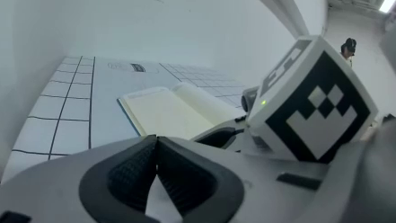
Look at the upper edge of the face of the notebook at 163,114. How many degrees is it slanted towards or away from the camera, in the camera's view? away from the camera by 53 degrees
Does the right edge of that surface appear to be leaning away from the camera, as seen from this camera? yes
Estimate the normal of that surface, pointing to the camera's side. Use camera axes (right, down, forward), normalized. [0.34, -0.80, -0.50]
